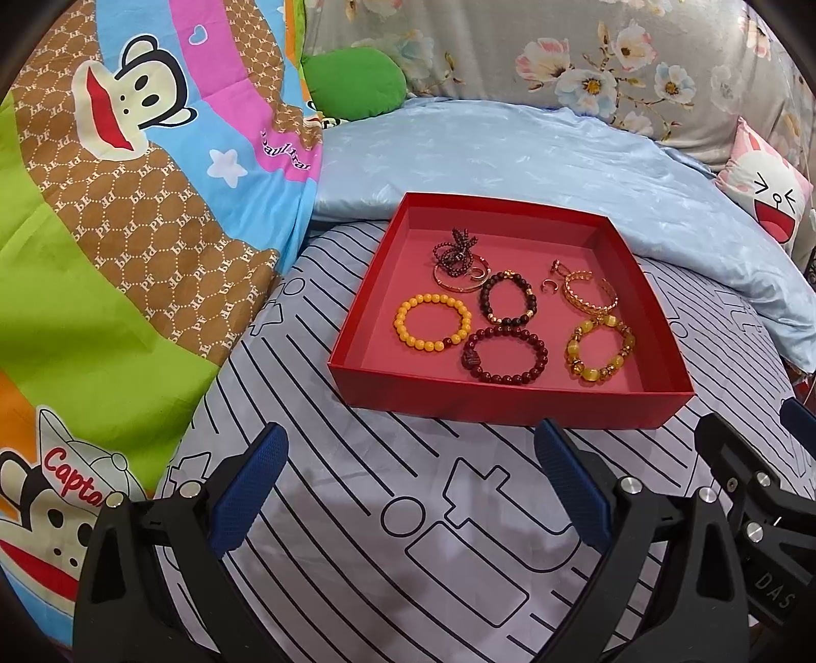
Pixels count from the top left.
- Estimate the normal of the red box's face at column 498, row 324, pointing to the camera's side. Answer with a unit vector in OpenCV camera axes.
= x=-0.06, y=-0.66, z=-0.75
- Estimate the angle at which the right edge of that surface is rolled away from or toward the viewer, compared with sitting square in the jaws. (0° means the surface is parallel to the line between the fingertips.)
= 4 degrees toward
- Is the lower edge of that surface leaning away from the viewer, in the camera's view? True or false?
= false
